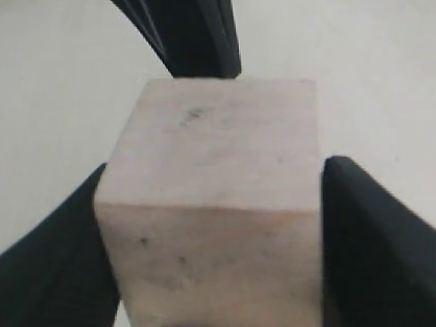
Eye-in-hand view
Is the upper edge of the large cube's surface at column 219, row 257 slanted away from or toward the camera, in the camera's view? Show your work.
Normal (right, down, forward): [-0.14, 0.62, -0.77]
Result: Toward.
